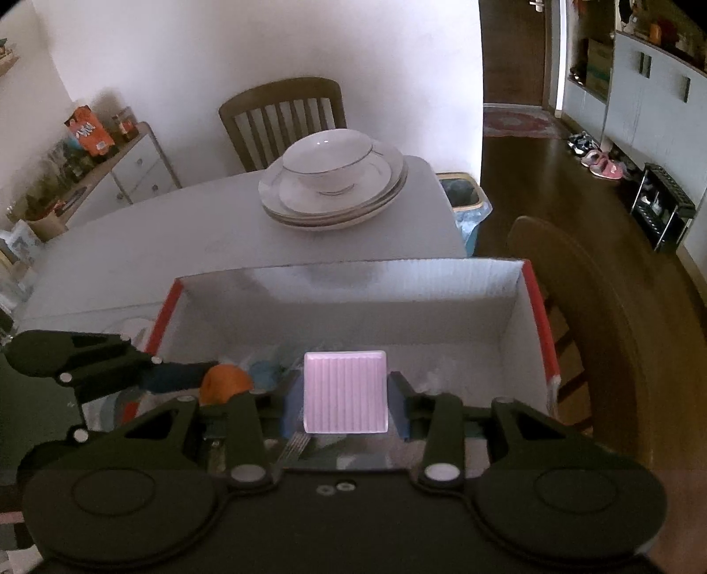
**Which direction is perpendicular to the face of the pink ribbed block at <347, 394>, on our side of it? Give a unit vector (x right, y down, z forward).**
x=-0.06, y=-0.39, z=-0.92

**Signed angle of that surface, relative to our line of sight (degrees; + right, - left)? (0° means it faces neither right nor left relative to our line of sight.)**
-4

